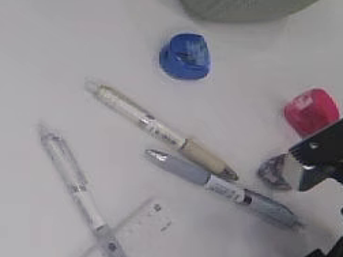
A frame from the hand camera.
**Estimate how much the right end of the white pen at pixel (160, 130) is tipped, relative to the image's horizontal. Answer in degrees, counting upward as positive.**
-33

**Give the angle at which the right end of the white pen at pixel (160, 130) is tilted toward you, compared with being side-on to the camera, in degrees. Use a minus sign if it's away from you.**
-10

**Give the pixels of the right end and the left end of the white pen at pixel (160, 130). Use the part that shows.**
(237, 179) and (86, 83)

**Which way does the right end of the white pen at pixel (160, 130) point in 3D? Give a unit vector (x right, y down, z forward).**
[0.82, 0.55, 0.18]

